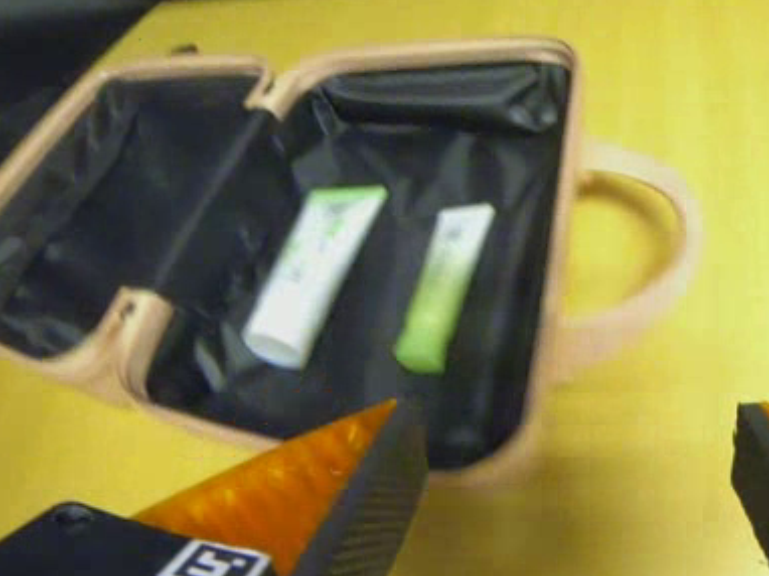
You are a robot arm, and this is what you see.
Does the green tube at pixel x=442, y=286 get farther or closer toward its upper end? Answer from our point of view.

farther

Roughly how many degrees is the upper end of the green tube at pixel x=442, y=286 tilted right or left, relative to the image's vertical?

19 degrees right

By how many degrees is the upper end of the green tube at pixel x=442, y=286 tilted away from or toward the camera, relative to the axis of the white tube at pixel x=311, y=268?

5 degrees toward the camera

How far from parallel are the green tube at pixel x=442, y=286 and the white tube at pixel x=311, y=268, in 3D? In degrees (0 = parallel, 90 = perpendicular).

5 degrees

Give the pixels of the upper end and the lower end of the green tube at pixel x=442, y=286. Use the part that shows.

x=473, y=201 and x=413, y=372

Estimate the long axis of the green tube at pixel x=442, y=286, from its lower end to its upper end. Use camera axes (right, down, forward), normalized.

(0.32, -0.84, 0.44)

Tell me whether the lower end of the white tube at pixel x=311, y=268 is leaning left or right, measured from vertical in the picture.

left

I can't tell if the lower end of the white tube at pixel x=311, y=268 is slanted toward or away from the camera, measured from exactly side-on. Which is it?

toward the camera

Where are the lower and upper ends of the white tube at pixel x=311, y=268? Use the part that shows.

x=264, y=359 and x=361, y=177

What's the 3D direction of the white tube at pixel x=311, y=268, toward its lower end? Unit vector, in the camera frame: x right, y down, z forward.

(-0.31, 0.80, -0.51)

